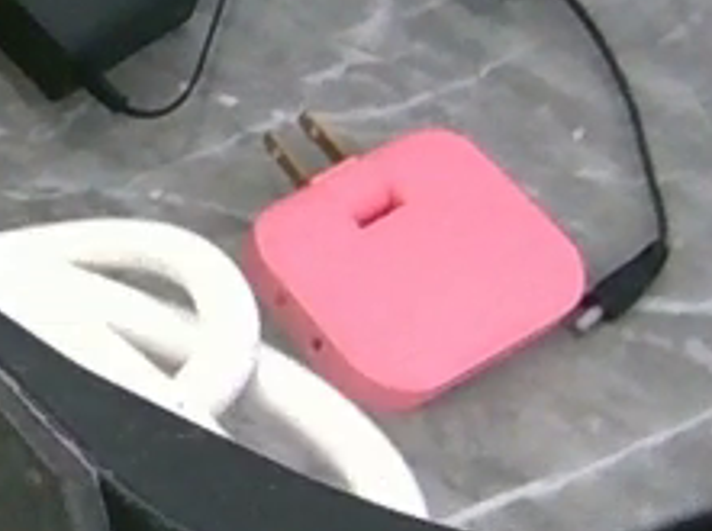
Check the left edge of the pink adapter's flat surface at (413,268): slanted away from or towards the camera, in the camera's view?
Towards.
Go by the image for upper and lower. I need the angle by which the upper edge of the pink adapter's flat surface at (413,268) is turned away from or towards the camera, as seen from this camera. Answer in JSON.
{"direction": "away", "degrees": 27}
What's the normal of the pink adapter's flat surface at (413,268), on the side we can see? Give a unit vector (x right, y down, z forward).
(0.28, -0.44, -0.85)
